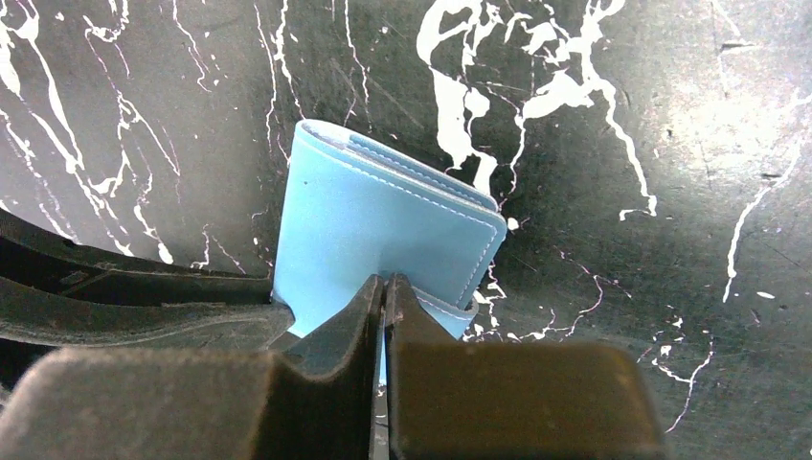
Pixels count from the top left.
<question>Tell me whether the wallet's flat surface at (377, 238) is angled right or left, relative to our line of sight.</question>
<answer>left</answer>
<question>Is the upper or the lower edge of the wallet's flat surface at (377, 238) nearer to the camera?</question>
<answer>the upper edge</answer>
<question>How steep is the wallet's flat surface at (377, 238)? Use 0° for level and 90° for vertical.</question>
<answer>1 deg</answer>
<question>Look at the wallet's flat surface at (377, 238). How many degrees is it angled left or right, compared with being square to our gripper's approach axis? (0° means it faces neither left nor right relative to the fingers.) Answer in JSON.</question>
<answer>{"direction": "left", "degrees": 20}</answer>
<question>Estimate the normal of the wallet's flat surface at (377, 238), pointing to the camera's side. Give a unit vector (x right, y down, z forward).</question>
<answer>(-0.32, 0.50, -0.80)</answer>
